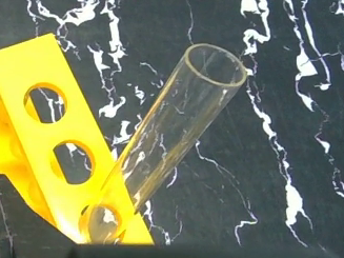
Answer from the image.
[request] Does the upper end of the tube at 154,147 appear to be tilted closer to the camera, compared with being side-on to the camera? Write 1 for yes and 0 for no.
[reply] 1
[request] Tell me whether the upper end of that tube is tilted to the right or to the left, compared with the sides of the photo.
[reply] Right.
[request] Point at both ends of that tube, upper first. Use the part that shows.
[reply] 229,52 and 85,235
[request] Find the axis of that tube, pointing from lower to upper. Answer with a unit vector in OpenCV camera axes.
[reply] (0.43, -0.58, -0.69)
